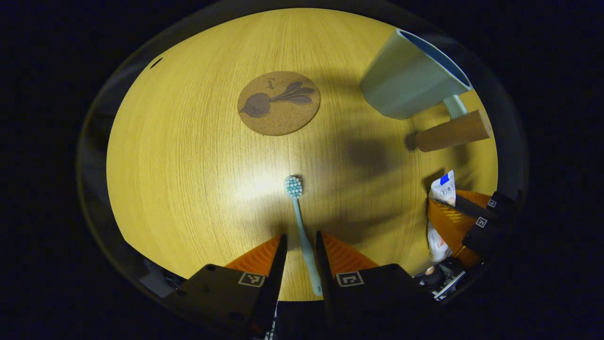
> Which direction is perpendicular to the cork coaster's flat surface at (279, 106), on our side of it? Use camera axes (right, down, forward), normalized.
(0.01, 0.00, -1.00)
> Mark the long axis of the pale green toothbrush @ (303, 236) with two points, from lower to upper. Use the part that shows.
(319, 295) and (289, 175)
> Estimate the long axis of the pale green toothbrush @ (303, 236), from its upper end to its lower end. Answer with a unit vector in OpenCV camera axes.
(0.18, 0.98, -0.03)
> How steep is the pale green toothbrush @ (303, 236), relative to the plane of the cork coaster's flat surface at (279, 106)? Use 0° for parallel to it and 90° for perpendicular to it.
2°.
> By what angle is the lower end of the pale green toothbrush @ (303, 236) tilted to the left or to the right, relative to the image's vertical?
14° right.
